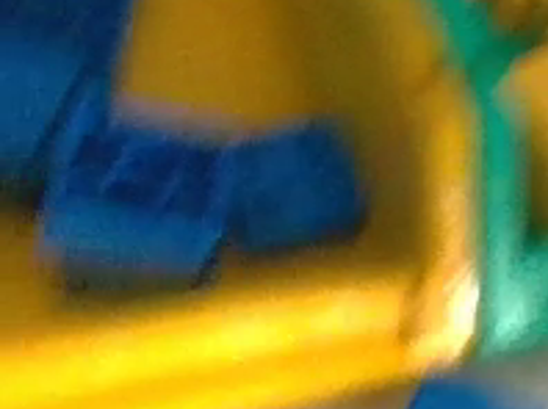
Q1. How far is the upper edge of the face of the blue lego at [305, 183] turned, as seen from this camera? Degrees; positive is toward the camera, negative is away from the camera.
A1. -25

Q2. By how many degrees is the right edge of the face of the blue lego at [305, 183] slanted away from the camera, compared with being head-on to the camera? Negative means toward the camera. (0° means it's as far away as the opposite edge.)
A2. 8

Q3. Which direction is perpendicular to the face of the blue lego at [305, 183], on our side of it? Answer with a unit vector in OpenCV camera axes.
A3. (0.11, -0.41, -0.91)

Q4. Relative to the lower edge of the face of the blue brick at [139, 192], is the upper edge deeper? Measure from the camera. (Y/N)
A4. Y

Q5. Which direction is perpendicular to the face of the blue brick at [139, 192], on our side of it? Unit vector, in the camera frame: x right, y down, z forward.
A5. (0.19, -0.46, -0.87)

